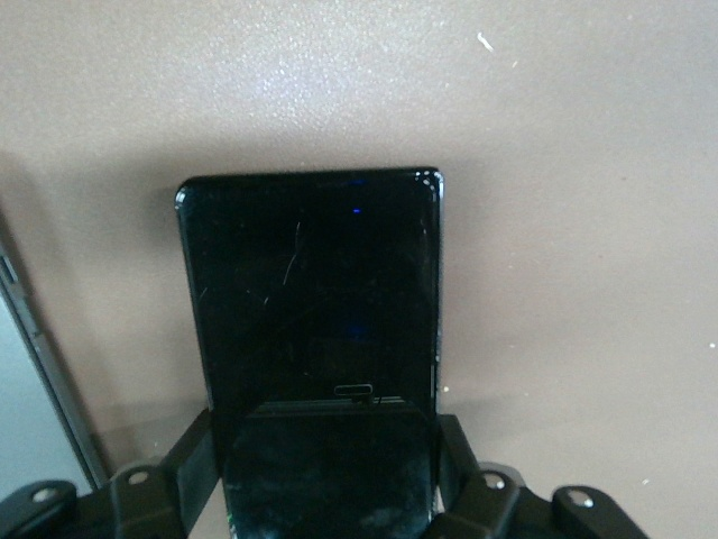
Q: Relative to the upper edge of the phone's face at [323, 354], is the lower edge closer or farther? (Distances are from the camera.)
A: Farther.
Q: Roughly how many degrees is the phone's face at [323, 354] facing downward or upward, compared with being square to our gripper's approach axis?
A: 8° down.
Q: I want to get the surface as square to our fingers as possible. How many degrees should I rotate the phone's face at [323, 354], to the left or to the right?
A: Turn it 1° left.
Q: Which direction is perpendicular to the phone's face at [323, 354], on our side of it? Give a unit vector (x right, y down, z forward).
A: [0.02, 0.26, -0.97]
